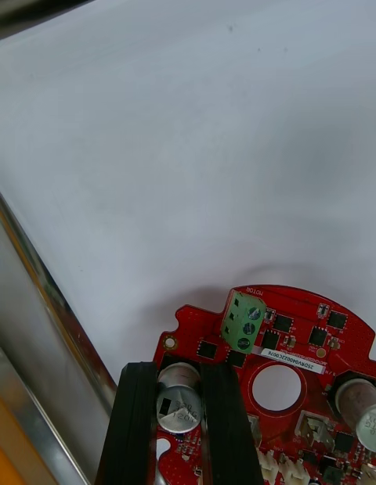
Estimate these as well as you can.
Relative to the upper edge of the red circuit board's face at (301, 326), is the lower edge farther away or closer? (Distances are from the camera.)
farther away

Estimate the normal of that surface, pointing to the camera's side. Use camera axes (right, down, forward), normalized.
[0.01, 0.13, -0.99]

